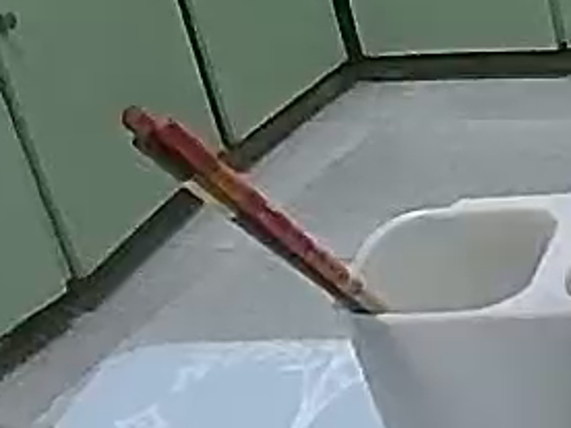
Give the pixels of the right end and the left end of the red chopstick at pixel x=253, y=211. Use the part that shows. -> x=381, y=314 and x=126, y=108
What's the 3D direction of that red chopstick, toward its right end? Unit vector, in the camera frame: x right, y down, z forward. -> x=0.70, y=0.56, z=0.44
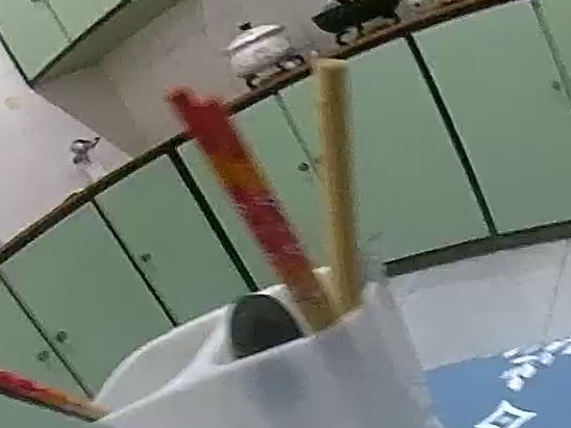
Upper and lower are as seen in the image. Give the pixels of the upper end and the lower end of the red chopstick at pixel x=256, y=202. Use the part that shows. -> x=184, y=83 and x=327, y=325
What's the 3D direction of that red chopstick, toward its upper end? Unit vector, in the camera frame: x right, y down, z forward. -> x=-0.39, y=-0.73, z=-0.56
